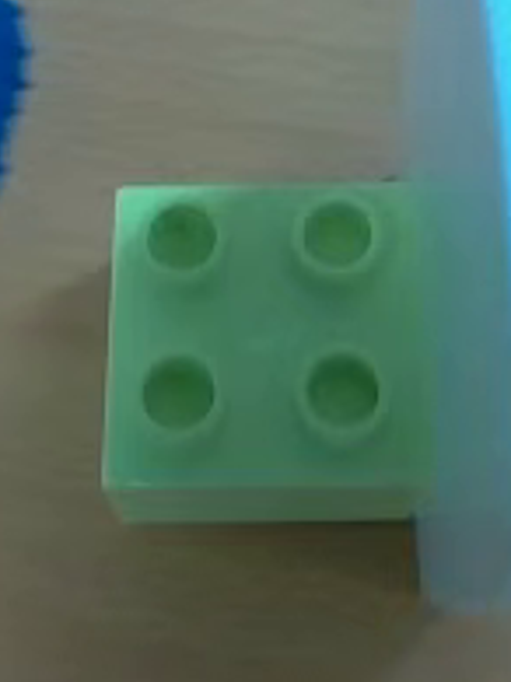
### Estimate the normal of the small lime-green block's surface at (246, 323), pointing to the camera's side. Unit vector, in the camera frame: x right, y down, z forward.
(-0.06, -0.31, -0.95)

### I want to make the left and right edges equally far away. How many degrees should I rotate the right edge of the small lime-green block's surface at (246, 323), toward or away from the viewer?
turn it away from the viewer by 4°

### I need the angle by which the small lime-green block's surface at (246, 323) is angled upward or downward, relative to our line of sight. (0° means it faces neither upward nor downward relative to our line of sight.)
up by 19°

